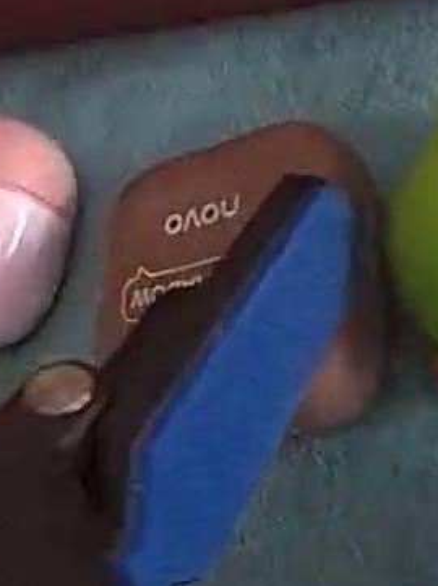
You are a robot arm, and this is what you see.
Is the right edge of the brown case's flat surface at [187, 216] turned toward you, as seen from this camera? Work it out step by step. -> Normal (right, down, forward): [-0.59, -0.38, -0.71]
Result: Yes
